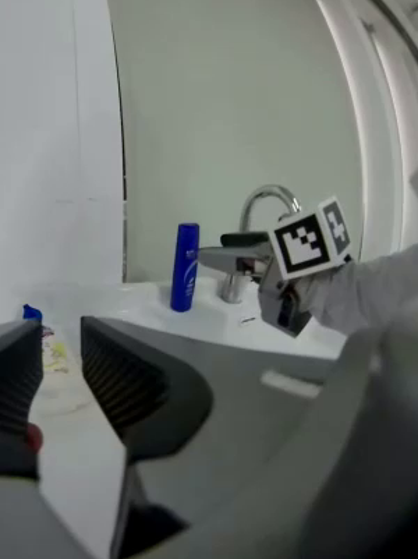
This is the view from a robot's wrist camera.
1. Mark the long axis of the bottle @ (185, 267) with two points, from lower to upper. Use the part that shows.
(179, 312) and (188, 223)
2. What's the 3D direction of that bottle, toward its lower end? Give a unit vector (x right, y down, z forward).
x=-0.14, y=0.93, z=0.35
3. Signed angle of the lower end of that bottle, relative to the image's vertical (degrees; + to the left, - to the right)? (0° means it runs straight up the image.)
6
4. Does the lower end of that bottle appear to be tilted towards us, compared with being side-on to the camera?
No
